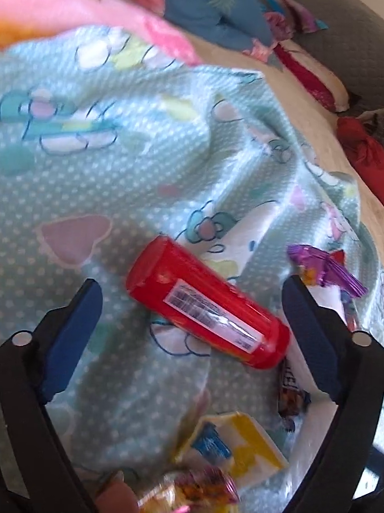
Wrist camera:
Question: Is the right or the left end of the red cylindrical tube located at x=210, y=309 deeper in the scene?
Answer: the right end

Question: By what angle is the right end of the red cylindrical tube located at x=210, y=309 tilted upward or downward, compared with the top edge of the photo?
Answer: downward by 33 degrees

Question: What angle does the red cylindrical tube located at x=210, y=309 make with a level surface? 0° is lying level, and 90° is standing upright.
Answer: 5 degrees

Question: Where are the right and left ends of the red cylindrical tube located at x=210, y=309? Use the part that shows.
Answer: x=284, y=355 and x=137, y=258

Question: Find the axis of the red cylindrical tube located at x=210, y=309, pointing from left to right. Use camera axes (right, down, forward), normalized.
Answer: (0.75, 0.57, 0.32)

